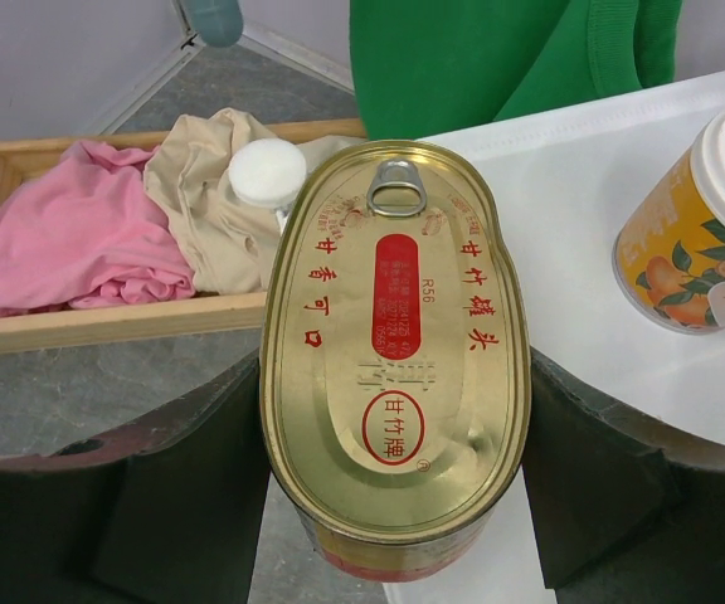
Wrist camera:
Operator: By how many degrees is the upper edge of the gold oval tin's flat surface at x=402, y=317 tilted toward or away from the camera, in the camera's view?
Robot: 21° away.
